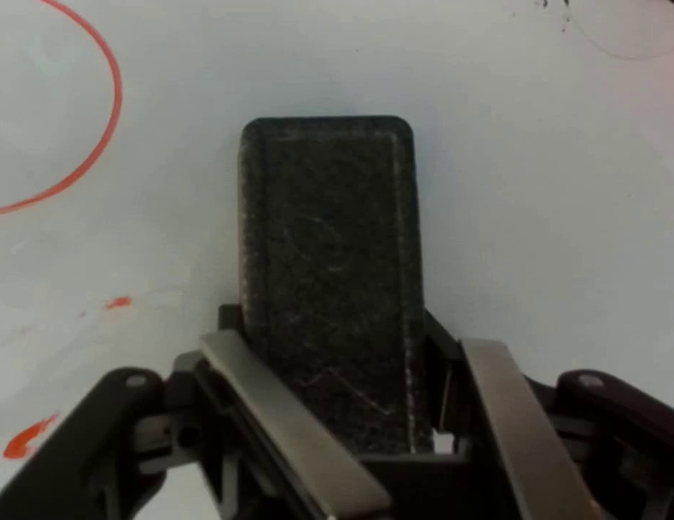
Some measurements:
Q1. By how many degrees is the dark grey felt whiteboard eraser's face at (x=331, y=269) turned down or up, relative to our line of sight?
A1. up by 7°

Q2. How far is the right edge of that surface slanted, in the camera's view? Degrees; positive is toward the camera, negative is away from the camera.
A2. -14

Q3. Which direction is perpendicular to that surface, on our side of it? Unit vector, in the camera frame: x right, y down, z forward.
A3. x=0.24, y=-0.14, z=-0.96

